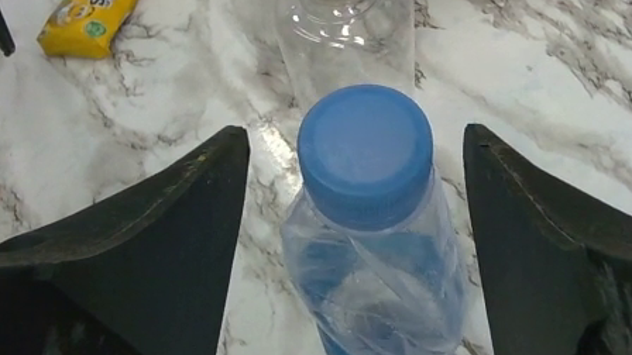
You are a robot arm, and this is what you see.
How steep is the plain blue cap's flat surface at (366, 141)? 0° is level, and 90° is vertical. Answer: 6 degrees.
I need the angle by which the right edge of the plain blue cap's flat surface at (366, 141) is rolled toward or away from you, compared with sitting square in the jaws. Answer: Away by 2 degrees.
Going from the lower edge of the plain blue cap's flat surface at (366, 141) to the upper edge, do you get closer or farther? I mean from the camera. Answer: Farther.
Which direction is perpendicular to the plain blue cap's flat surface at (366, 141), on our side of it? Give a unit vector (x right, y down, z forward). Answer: (-0.06, -0.47, -0.88)
